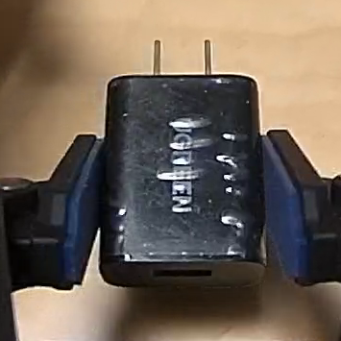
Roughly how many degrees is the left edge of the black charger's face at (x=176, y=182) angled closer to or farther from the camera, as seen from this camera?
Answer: farther by 2 deg
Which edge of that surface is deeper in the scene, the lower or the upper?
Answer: upper
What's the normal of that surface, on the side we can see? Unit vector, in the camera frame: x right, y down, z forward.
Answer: [-0.03, -0.54, -0.84]
